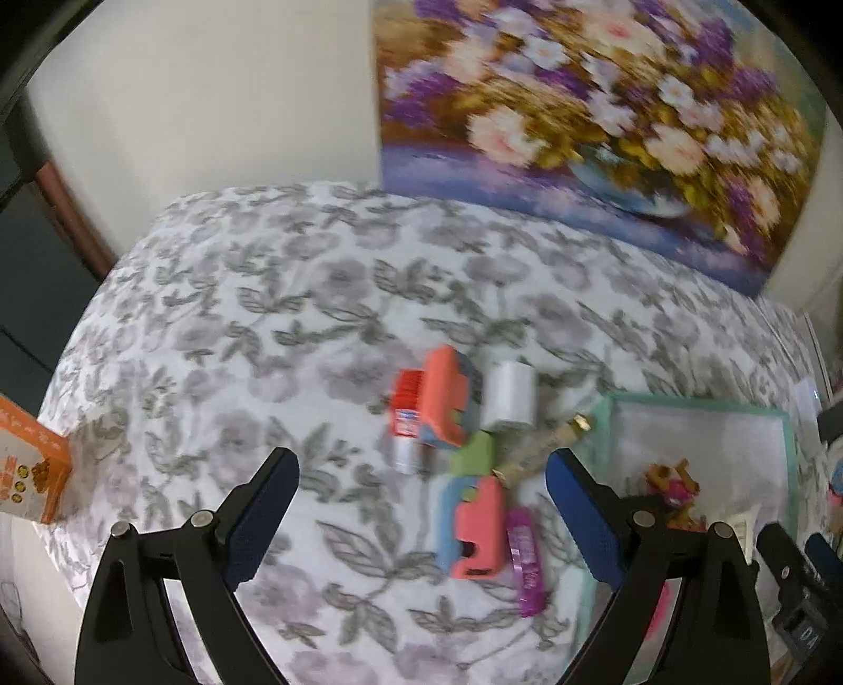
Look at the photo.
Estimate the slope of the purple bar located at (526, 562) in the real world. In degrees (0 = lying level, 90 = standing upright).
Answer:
0°
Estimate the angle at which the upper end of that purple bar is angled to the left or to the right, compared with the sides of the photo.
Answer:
10° left
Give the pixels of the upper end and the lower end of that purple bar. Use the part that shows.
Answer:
(516, 507) and (534, 616)
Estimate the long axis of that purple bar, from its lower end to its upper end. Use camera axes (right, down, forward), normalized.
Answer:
(-0.15, -0.84, 0.52)
